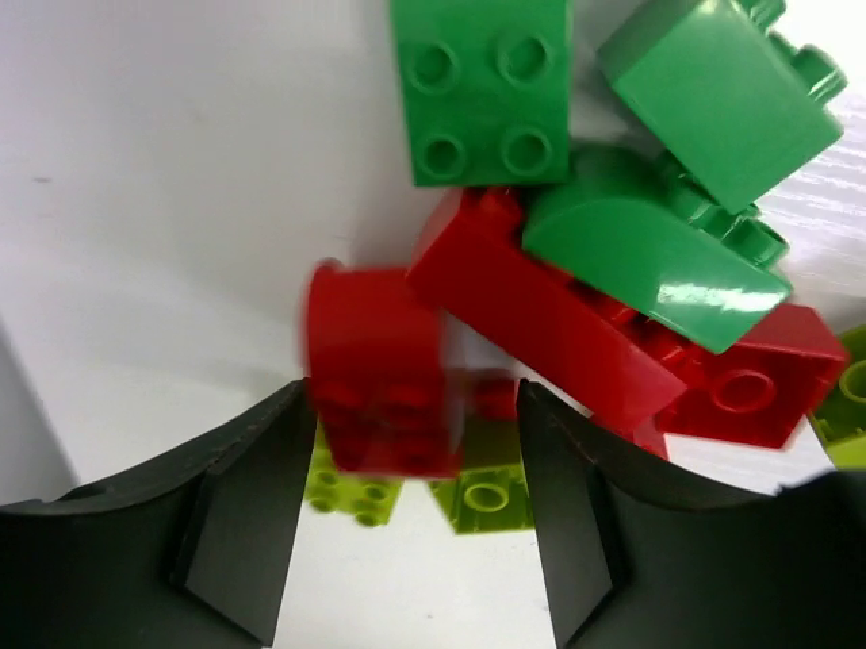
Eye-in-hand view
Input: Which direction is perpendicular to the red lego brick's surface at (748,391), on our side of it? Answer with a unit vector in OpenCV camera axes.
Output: x=-0.28, y=0.56, z=-0.78
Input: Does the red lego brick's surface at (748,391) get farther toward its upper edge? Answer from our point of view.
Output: No.
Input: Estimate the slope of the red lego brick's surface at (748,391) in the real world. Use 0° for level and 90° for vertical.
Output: 5 deg.
